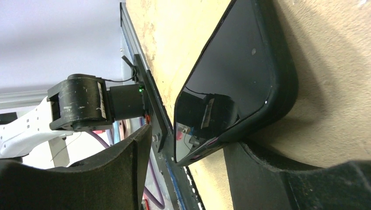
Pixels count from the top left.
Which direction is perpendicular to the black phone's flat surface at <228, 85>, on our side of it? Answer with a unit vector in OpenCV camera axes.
[-0.93, -0.03, -0.36]
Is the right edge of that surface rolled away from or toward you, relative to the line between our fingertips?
toward me
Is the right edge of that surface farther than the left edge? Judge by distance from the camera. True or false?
false
